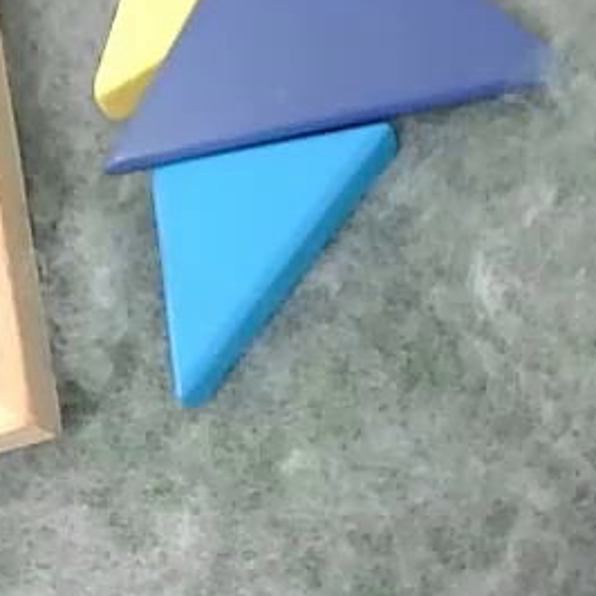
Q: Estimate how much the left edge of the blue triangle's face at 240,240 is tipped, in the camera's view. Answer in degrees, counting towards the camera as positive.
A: -17
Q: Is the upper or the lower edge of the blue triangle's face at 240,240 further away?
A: The upper edge
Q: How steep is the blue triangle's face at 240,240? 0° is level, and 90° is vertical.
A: 1°
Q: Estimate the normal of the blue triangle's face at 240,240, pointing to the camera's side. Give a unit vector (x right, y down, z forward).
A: (-0.22, -0.28, -0.93)
